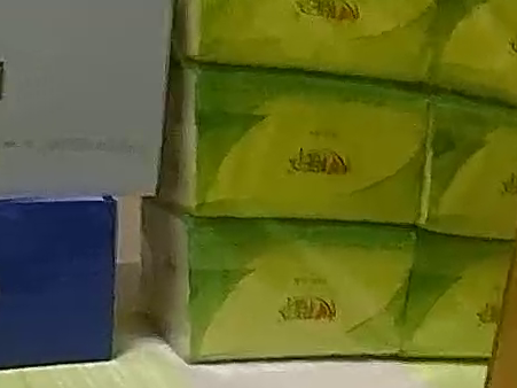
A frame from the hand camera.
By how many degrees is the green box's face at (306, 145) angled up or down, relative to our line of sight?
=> down by 6 degrees
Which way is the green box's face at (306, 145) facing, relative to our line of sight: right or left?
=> right
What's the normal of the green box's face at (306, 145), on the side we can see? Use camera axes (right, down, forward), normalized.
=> [0.39, 0.14, -0.91]
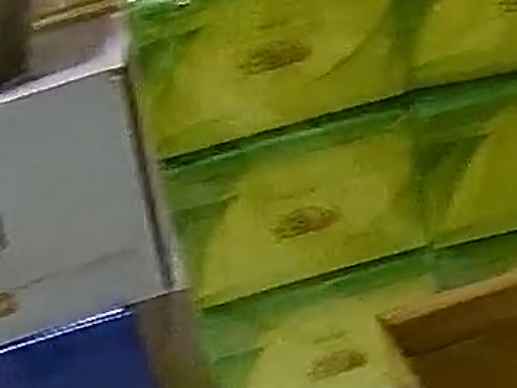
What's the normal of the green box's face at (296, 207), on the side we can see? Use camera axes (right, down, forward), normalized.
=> [0.03, 0.31, -0.95]
